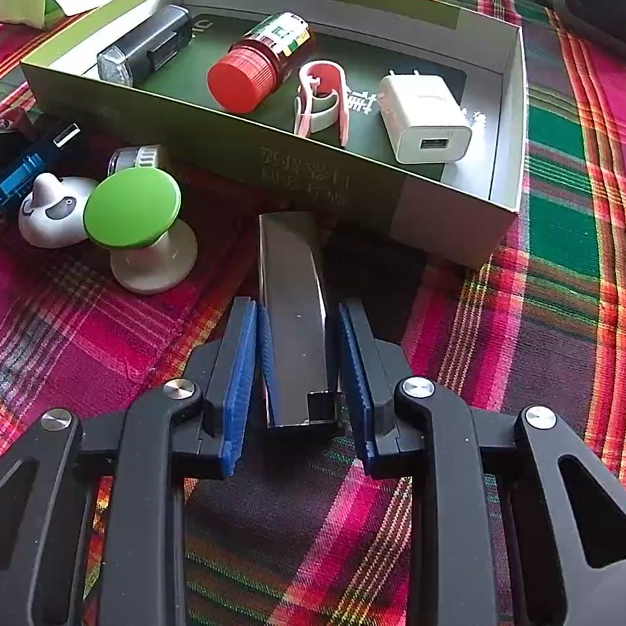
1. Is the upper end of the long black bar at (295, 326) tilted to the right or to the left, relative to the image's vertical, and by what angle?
Left by 7°.
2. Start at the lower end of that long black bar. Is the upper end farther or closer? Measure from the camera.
Farther.
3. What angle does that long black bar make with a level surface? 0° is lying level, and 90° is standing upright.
8°.
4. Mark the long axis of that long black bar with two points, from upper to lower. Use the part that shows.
(282, 212) and (309, 438)
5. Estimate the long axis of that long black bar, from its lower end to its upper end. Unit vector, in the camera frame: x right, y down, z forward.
x=-0.13, y=-0.84, z=0.52
